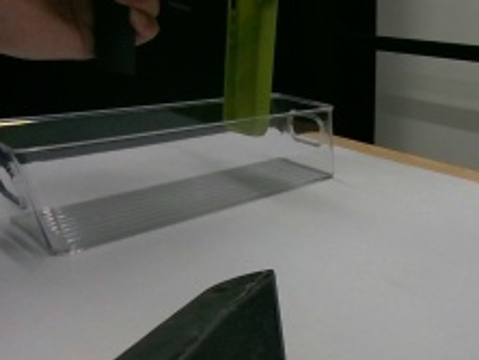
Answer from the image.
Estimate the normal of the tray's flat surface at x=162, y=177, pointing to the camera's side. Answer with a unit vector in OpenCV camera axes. (0.54, 0.28, -0.79)
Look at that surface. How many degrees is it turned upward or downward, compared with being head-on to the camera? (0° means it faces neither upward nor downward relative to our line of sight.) Downward by 18 deg
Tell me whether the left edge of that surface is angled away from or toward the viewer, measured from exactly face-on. Toward the viewer
